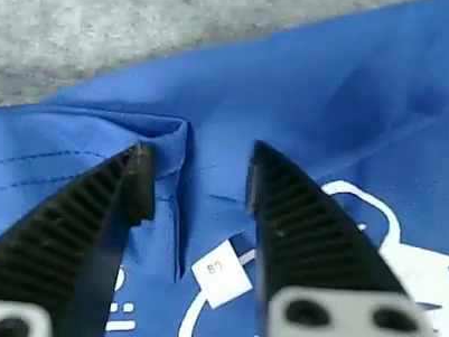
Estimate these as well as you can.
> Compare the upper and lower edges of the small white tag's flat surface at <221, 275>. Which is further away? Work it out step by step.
Normal (right, down, forward): x=0.06, y=0.43, z=-0.90
Result: lower
